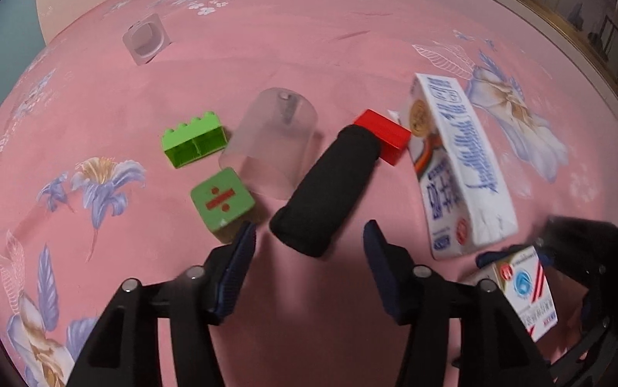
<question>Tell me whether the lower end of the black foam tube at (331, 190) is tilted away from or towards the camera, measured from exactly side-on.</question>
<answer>towards</answer>
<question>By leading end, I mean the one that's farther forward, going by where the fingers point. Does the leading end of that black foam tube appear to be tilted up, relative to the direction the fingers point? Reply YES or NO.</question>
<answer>YES</answer>
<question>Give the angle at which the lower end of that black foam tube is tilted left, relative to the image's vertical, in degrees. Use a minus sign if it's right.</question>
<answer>32</answer>
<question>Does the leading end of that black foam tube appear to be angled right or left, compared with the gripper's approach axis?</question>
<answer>right</answer>
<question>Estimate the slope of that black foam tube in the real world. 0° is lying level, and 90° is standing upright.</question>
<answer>4°</answer>
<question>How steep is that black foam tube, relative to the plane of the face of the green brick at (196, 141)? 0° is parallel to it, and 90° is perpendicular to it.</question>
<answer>29°</answer>
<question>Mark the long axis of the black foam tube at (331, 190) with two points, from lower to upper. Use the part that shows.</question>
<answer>(293, 250) and (367, 129)</answer>
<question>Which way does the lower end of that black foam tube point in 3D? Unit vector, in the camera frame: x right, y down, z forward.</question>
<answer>x=-0.52, y=0.78, z=-0.35</answer>
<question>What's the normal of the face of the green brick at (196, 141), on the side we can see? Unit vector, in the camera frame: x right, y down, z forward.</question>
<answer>x=0.49, y=0.80, z=-0.35</answer>
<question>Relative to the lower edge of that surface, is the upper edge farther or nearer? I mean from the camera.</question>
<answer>nearer</answer>
